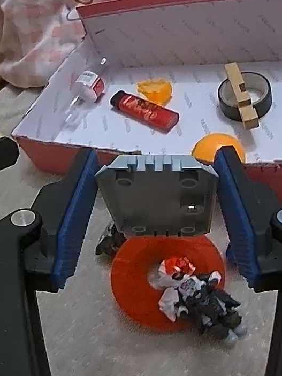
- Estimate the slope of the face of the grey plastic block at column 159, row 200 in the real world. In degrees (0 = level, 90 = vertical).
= 77°
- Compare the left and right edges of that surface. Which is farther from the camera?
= left
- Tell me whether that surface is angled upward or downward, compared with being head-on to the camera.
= down
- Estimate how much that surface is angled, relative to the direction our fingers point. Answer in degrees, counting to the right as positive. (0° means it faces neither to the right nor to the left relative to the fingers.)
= -6
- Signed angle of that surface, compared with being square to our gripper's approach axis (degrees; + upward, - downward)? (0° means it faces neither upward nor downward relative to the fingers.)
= -10
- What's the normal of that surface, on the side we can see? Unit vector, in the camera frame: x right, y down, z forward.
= x=-0.15, y=0.70, z=-0.70
